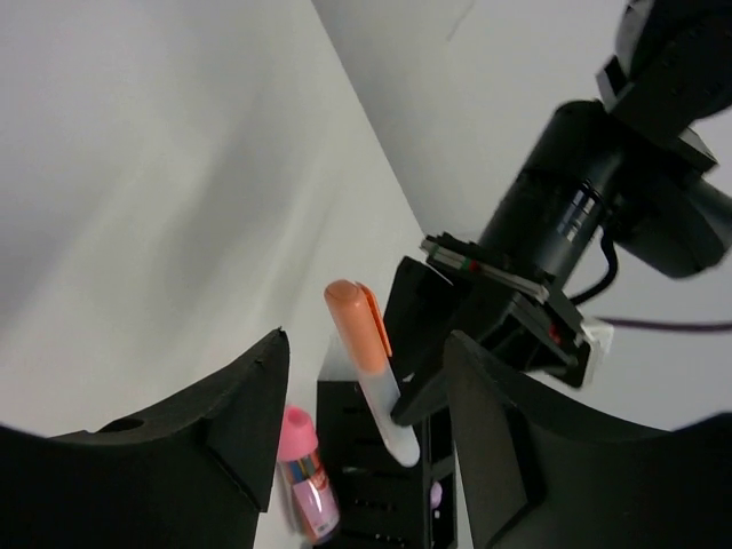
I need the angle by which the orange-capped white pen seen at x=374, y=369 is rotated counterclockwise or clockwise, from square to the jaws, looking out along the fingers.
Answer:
CCW by 14 degrees
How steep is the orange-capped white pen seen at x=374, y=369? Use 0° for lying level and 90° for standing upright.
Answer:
5 degrees
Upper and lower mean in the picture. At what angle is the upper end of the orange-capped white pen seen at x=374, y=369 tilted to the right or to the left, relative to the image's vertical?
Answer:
left by 17 degrees
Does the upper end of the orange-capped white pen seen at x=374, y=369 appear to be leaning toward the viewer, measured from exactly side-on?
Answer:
yes
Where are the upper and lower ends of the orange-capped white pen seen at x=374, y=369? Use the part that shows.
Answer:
x=345, y=277 and x=405, y=468
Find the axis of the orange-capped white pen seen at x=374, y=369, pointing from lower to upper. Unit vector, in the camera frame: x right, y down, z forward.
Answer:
x=-0.24, y=-0.84, z=-0.49
